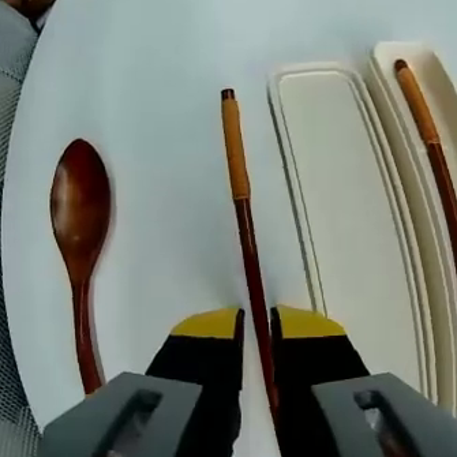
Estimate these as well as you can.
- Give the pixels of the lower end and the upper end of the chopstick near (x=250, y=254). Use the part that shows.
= (x=275, y=416) and (x=226, y=89)
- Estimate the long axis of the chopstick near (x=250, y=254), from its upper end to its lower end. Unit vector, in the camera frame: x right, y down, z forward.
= (0.13, 0.98, -0.17)
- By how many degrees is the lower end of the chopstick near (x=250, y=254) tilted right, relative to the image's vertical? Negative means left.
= 9
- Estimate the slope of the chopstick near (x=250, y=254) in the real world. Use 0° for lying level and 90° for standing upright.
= 1 deg
